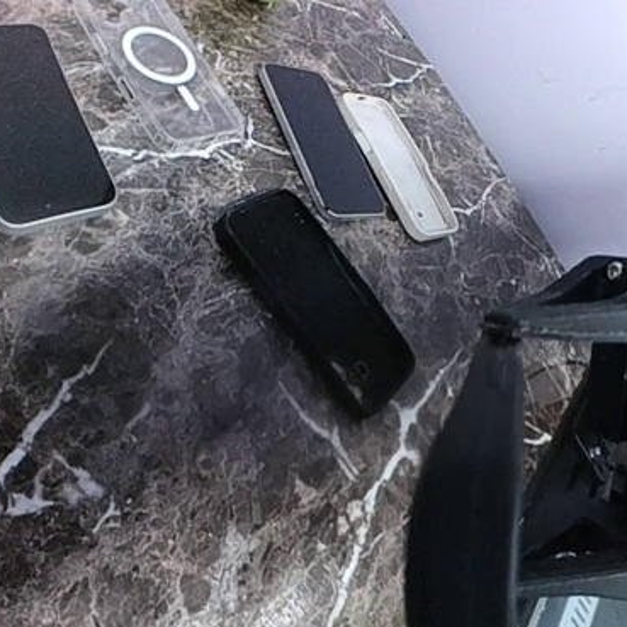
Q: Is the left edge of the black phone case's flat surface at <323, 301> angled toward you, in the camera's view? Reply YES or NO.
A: YES
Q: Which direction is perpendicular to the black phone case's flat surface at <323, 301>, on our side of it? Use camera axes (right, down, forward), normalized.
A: (0.59, -0.43, -0.68)
